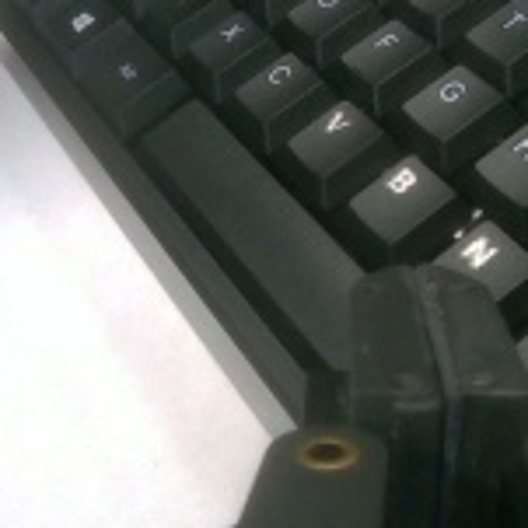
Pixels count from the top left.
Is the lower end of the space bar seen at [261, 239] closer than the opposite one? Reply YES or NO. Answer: YES
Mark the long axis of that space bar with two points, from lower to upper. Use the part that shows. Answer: [358, 354] and [161, 121]
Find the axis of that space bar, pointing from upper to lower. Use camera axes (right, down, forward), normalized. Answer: [0.51, 0.62, -0.59]
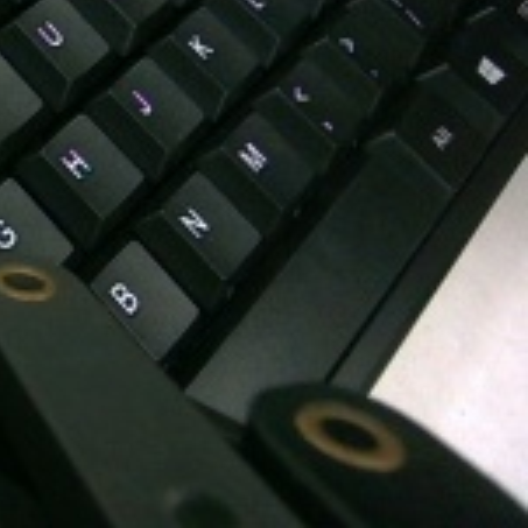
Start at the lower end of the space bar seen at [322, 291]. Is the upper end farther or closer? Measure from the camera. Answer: Farther.
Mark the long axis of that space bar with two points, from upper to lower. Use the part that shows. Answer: [432, 155] and [220, 417]
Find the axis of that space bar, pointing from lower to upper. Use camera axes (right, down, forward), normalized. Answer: [0.47, -0.60, 0.65]
